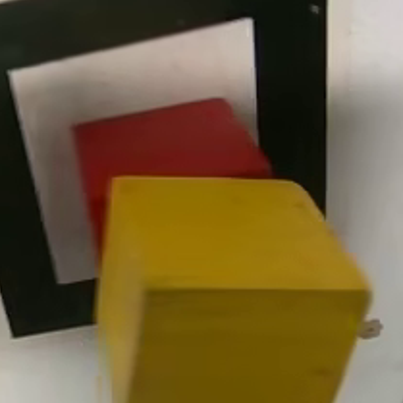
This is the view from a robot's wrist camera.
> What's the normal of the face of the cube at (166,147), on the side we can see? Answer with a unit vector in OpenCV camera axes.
(-0.04, -0.85, -0.53)
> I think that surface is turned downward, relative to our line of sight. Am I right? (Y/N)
N
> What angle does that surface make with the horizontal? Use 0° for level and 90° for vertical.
89 degrees
